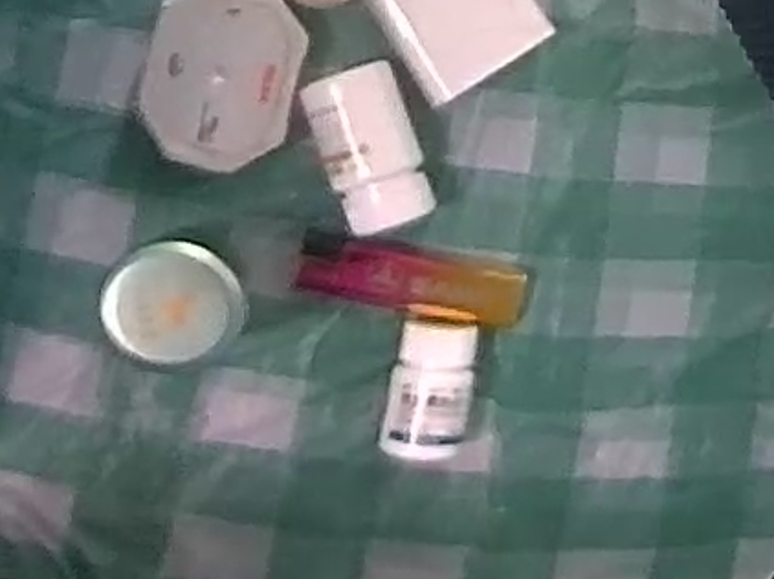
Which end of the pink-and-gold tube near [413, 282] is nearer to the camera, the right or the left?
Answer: The left end.
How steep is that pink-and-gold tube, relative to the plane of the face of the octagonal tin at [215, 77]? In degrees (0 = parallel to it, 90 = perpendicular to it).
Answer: 1°.
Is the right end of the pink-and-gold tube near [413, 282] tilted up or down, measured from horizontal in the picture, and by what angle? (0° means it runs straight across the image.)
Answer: Down by 10°.
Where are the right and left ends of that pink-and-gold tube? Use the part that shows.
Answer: [527, 299] and [300, 259]
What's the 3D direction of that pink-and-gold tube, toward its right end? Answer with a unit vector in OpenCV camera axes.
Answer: x=0.97, y=0.22, z=0.15
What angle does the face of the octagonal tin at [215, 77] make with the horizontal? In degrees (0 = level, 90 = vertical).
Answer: 1°.
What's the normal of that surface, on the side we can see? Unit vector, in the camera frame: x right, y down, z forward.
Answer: x=0.11, y=0.11, z=-0.99
